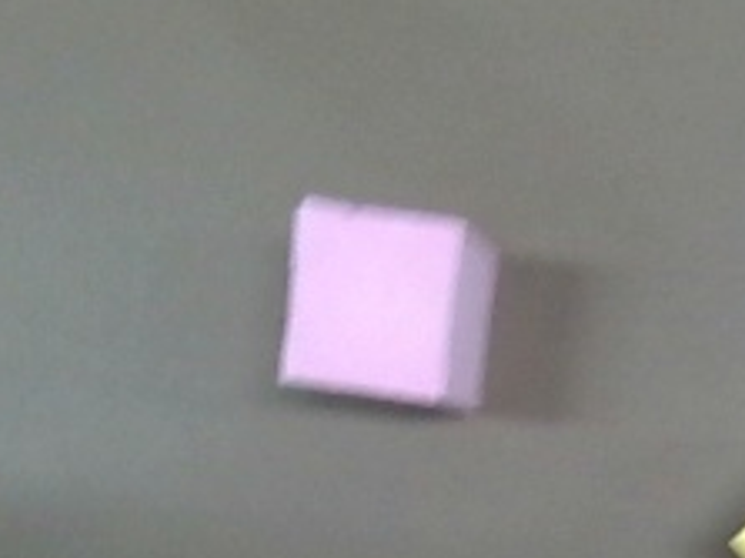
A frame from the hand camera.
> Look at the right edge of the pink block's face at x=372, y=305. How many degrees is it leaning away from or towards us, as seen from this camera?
17° towards us.
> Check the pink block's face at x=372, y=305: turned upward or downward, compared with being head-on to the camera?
Upward.
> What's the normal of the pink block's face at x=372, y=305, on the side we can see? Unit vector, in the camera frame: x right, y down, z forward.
(-0.29, -0.15, -0.94)
